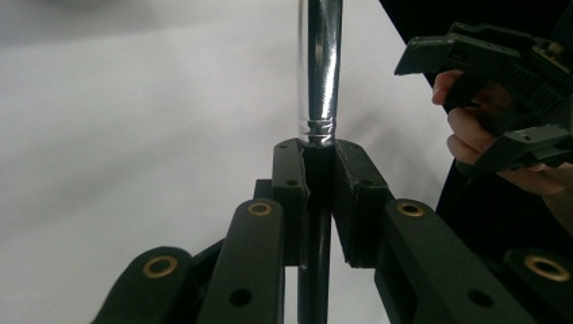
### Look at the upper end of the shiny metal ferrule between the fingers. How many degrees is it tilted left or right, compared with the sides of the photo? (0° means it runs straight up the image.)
2 degrees right

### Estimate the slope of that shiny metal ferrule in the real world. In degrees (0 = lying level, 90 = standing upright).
27 degrees

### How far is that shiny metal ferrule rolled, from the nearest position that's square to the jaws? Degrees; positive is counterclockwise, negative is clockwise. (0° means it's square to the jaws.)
-1

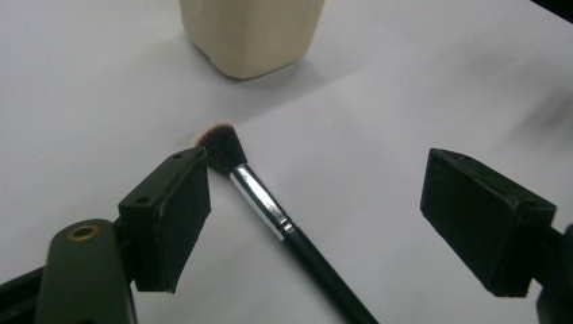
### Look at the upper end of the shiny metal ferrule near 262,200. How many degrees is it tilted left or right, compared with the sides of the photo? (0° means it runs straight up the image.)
39 degrees left

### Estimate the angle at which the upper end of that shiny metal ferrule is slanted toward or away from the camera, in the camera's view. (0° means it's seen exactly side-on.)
14 degrees away

